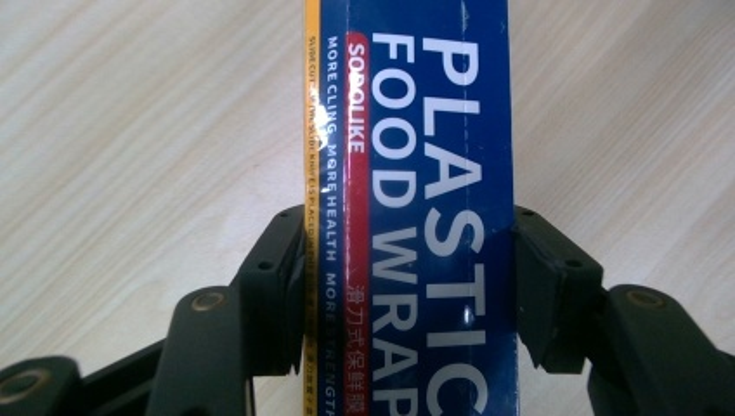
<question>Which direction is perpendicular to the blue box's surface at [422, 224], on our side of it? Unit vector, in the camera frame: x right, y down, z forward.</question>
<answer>x=0.16, y=-0.08, z=-0.98</answer>
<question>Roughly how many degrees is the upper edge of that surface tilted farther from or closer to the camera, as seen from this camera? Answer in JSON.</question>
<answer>{"direction": "farther", "degrees": 2}</answer>
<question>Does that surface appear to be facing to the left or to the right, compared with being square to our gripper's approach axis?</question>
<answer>Right</answer>
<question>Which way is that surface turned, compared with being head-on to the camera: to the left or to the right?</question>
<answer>Right</answer>
